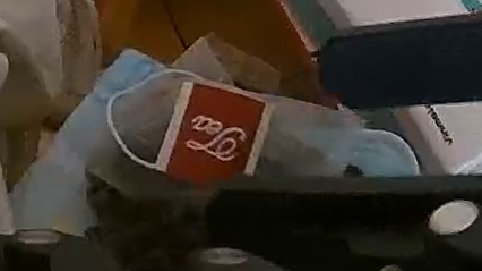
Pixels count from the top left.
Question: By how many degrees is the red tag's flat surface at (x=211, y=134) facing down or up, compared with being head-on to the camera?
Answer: 17° up

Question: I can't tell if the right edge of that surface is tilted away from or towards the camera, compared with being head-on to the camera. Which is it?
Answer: Away

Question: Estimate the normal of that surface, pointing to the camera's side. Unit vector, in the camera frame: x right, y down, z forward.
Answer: [0.20, -0.29, -0.93]

